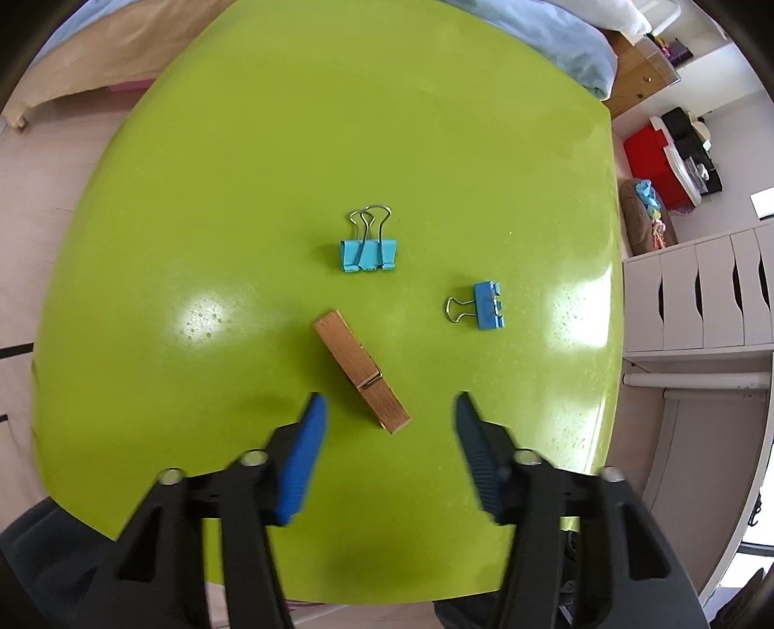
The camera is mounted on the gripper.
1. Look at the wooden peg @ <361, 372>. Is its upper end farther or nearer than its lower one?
nearer
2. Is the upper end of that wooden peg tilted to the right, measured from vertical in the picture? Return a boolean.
false
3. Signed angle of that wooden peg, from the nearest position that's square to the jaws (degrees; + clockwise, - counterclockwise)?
-33
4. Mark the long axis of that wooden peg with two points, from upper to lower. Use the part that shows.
<323, 315> and <401, 428>
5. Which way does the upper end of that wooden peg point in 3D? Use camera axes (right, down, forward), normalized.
[-0.54, -0.84, -0.10]
